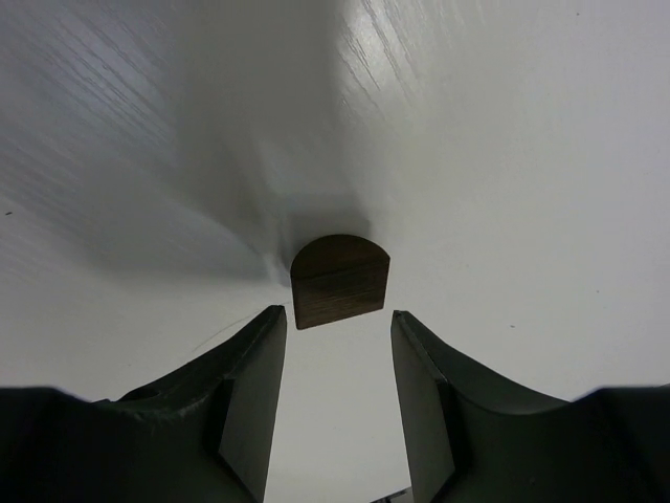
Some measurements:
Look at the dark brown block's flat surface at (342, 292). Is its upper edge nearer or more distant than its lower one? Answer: nearer
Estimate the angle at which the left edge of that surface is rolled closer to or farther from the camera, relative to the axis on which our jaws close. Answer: closer by 18°
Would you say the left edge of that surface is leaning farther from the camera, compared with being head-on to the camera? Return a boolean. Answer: false
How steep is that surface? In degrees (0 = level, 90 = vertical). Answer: 8°
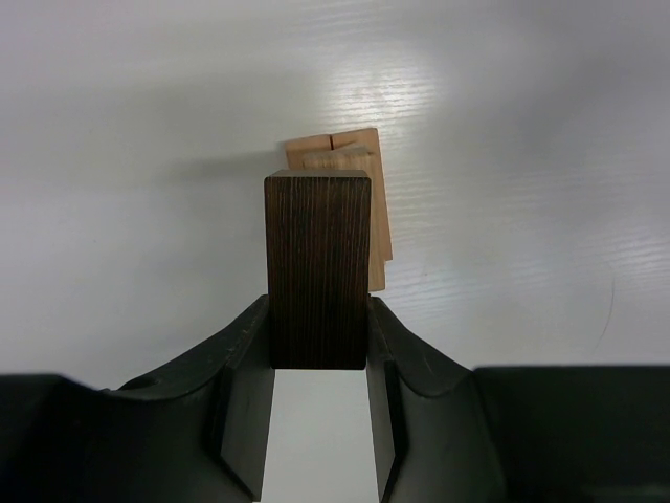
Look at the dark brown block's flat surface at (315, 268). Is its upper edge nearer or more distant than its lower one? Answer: nearer
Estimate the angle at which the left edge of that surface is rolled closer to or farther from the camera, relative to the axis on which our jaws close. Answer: 0°
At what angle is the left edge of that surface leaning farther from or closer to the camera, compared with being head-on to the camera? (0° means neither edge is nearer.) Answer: farther by 3°
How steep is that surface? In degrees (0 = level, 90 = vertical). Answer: 4°
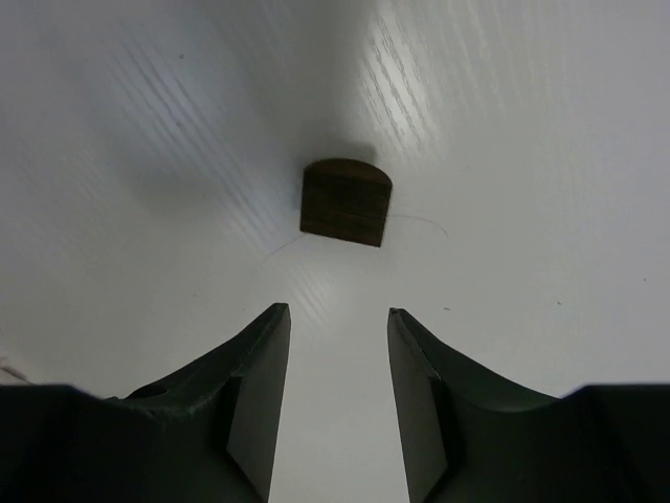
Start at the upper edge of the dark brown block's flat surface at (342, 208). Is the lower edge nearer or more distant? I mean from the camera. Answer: more distant
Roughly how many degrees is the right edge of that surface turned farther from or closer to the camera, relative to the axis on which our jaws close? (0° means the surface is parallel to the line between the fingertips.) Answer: 0°
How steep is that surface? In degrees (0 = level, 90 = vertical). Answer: 4°
